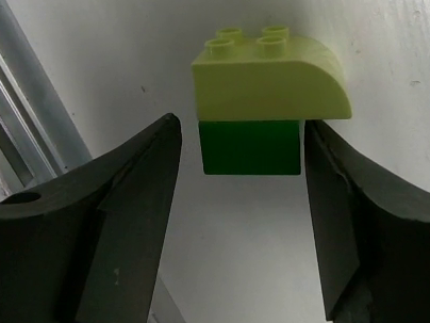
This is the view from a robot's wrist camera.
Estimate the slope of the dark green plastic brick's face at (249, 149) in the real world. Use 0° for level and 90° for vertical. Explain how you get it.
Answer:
Normal (right, down, forward): [-0.18, 0.51, -0.84]
Up: [-0.20, 0.51, -0.84]
Result: 1°
